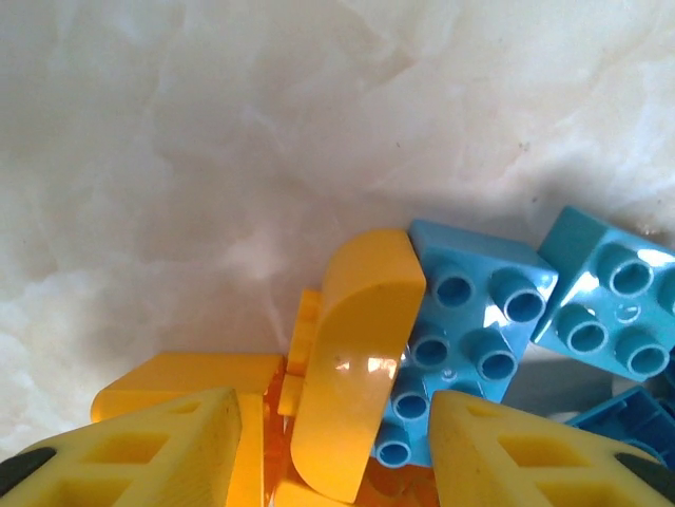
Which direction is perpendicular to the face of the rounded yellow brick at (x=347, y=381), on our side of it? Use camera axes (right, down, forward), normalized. (-0.01, 0.36, -0.93)
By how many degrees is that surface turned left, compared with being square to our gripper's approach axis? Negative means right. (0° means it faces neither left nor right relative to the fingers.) 1
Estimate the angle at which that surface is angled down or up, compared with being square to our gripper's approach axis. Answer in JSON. {"direction": "up", "degrees": 4}
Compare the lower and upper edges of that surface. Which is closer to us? upper
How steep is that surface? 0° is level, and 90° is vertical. 1 deg
